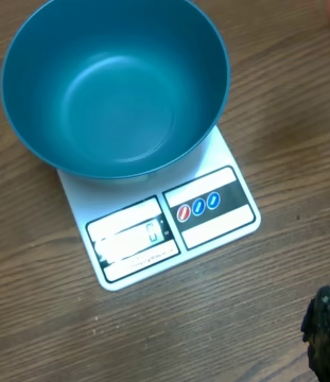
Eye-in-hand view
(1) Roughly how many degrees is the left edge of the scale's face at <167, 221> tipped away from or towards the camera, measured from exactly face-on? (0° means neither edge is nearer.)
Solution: towards by 5°
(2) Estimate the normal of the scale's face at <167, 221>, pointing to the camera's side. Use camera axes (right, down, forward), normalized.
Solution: [0.07, -0.19, -0.98]
